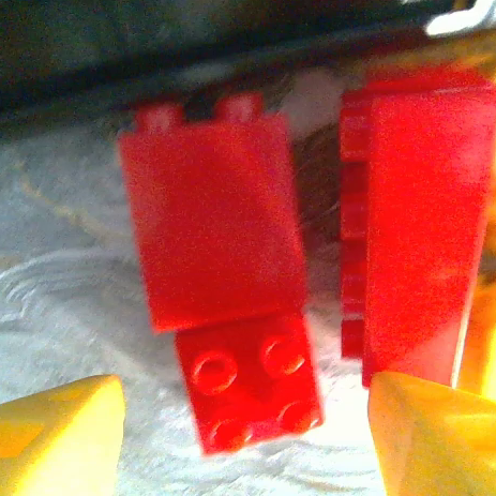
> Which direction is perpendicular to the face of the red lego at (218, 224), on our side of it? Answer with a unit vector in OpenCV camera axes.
(0.12, 0.19, -0.97)
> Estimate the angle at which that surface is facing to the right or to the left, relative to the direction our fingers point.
7 degrees right
